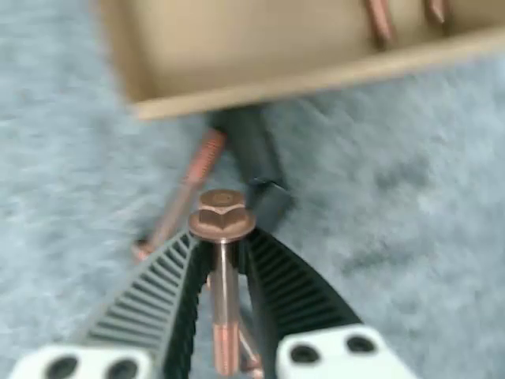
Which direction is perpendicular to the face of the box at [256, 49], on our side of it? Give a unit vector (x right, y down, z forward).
(0.07, 0.10, -0.99)

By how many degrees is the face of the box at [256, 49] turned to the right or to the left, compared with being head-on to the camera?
right by 5 degrees

